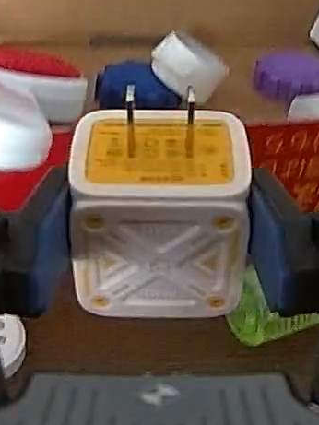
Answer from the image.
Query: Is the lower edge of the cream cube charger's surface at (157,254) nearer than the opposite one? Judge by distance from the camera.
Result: no
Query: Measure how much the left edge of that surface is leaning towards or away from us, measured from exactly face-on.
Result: towards by 1°
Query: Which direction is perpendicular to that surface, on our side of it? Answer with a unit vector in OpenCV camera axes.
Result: (0.02, 0.60, -0.80)
